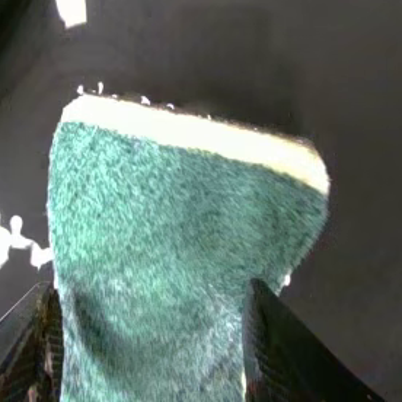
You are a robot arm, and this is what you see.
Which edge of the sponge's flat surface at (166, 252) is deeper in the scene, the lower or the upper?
Lower
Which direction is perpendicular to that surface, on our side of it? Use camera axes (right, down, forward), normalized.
[0.01, 0.36, -0.93]
